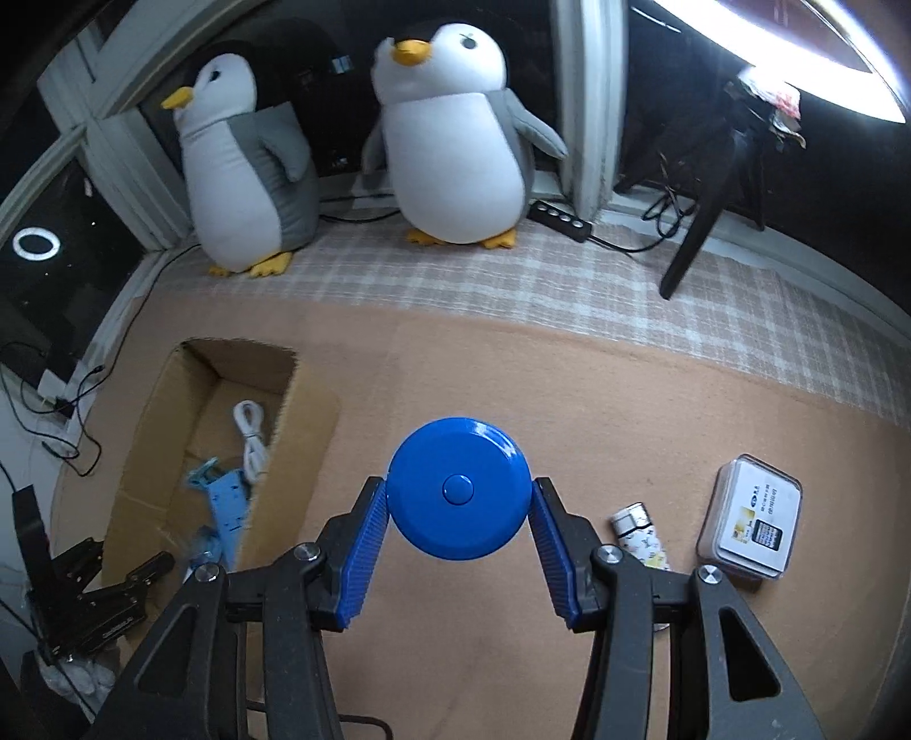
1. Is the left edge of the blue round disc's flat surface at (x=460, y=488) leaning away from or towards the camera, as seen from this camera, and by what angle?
3 degrees away
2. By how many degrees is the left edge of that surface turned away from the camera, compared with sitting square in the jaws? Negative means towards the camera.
3
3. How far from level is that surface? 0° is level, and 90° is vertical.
18 degrees
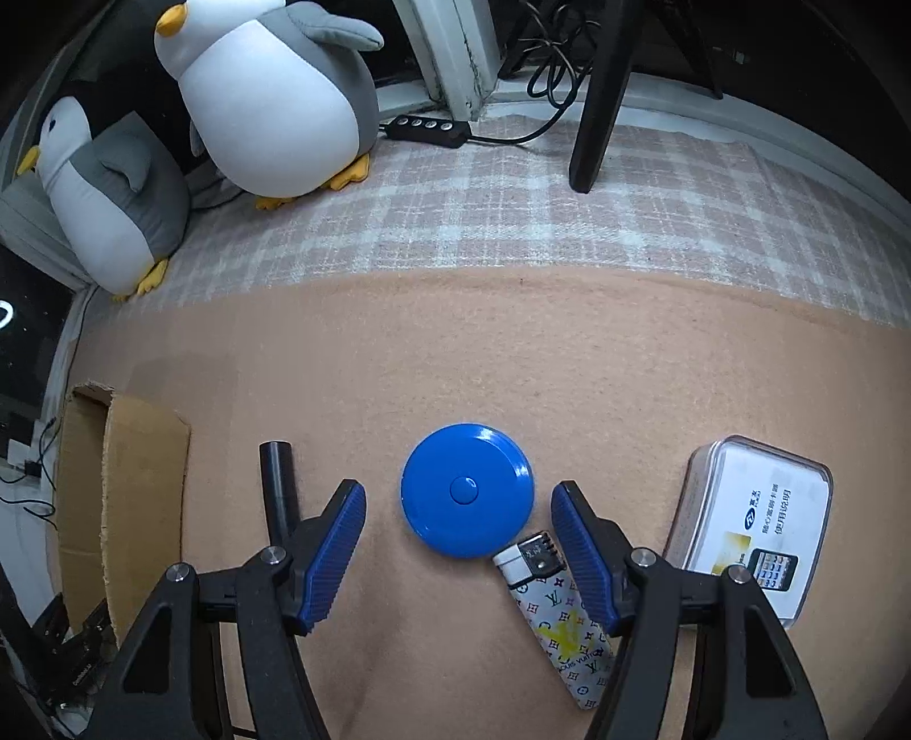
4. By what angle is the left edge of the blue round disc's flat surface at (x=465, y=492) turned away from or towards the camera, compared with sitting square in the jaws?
12 degrees away
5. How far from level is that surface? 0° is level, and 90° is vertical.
2 degrees
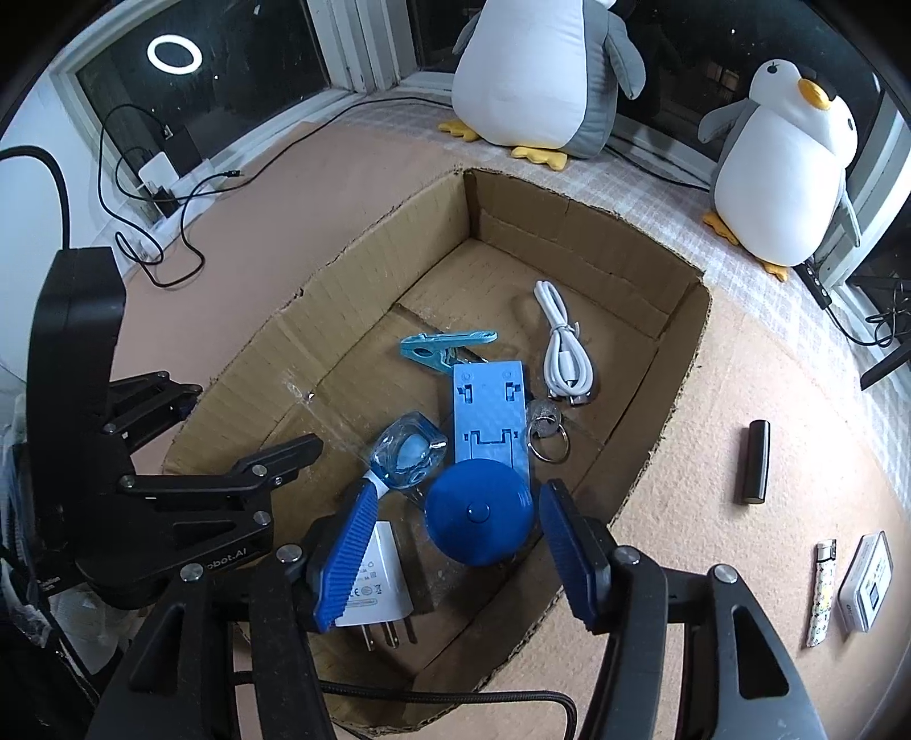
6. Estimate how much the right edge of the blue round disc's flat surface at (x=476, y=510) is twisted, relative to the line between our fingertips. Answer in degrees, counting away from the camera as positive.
-5
